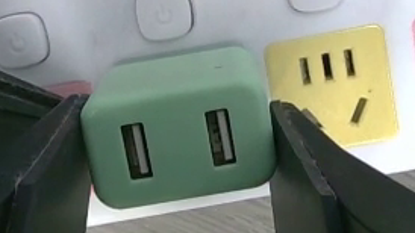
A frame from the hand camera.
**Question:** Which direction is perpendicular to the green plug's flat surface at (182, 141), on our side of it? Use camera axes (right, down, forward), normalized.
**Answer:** x=0.01, y=0.23, z=-0.97

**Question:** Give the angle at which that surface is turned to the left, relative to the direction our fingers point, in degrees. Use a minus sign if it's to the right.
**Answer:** 1

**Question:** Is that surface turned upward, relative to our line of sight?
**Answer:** no

